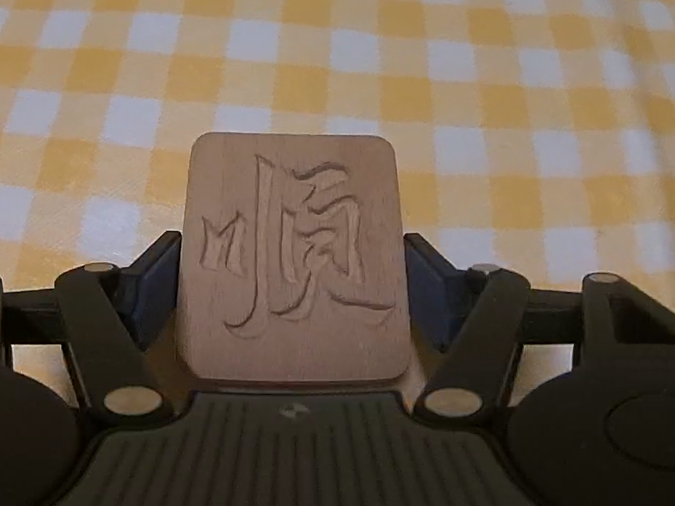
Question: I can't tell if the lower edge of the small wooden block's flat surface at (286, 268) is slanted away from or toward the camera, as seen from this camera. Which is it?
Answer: toward the camera

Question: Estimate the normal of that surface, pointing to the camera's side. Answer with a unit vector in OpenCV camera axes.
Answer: (0.07, -0.29, -0.95)

